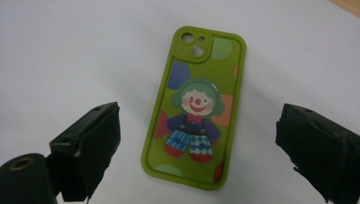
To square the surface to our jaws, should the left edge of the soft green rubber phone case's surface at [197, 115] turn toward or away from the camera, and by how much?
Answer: turn it toward the camera by 3 degrees
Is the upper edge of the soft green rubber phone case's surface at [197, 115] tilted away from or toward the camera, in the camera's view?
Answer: away
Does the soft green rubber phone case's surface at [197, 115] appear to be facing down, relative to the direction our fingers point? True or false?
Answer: false
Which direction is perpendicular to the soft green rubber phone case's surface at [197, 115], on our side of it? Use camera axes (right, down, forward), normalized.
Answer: x=-0.04, y=-0.26, z=-0.97
